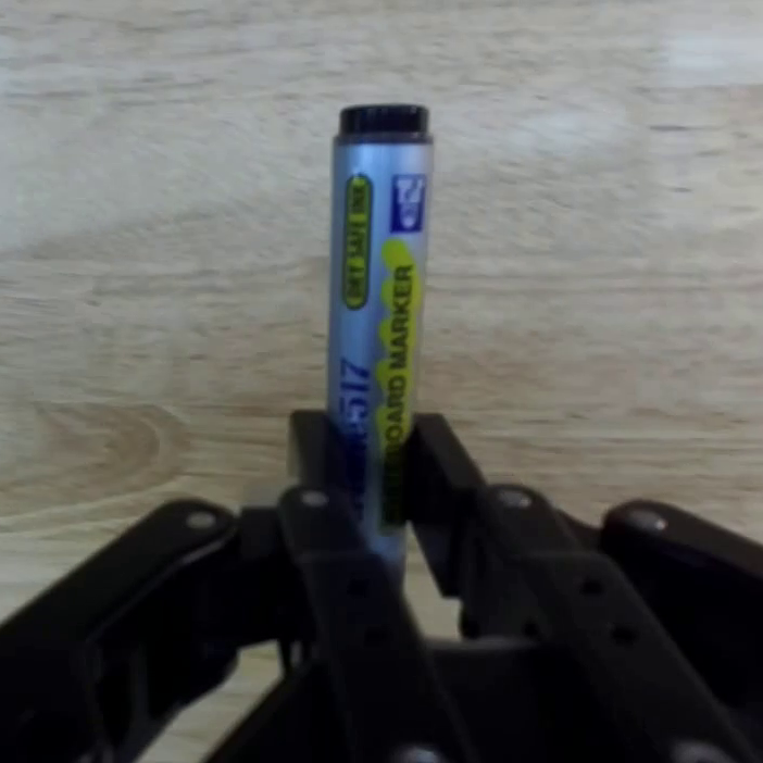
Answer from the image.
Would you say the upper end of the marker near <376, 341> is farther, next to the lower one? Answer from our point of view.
Nope.
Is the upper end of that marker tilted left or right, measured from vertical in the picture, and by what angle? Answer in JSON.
{"direction": "right", "degrees": 1}
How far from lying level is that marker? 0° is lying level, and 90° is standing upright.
7°.
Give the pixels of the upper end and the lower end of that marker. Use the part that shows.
<382, 105> and <371, 571>
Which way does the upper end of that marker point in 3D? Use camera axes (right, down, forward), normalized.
(0.03, -0.96, -0.27)
